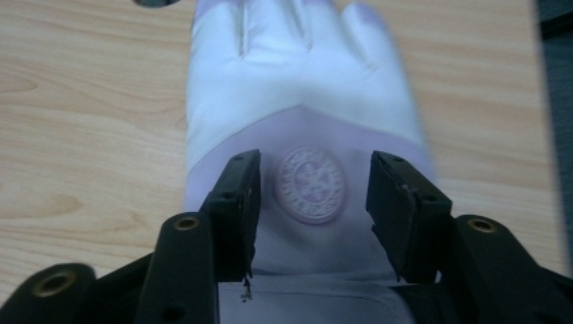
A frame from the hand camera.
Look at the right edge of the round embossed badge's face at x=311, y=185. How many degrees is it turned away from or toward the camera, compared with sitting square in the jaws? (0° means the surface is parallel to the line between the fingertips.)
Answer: 2° away from the camera.
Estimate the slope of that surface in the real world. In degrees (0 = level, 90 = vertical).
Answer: 15°.
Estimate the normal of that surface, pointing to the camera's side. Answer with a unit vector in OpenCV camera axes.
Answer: [0.05, -0.17, -0.98]
